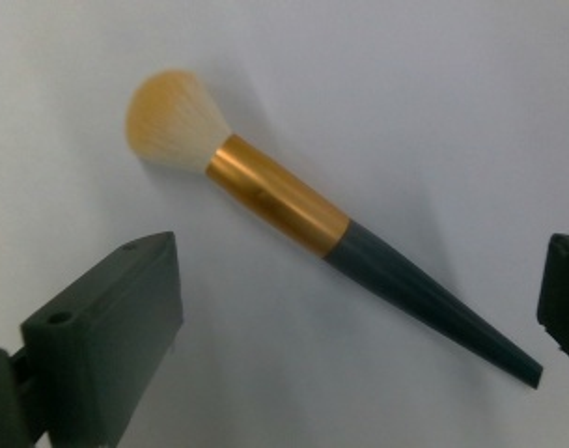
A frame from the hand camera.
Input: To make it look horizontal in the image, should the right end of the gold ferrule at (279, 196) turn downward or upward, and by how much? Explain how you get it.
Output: Ends: right (339, 240); left (216, 150)
Result: Turn it upward by 36°
